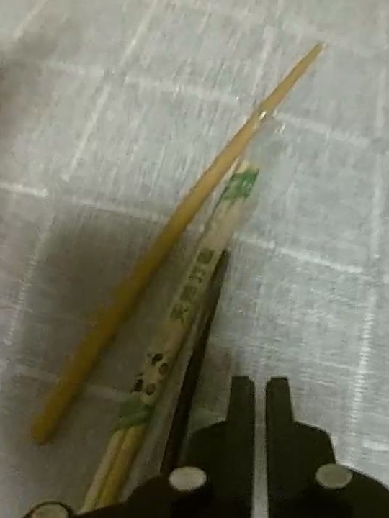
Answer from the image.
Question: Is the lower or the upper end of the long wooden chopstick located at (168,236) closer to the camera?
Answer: Lower

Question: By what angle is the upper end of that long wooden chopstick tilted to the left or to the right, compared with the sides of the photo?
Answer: Right by 36 degrees

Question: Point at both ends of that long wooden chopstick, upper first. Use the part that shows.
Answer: (320,43) and (33,440)

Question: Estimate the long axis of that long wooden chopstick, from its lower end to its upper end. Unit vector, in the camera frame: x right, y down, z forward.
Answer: x=0.53, y=-0.78, z=0.34

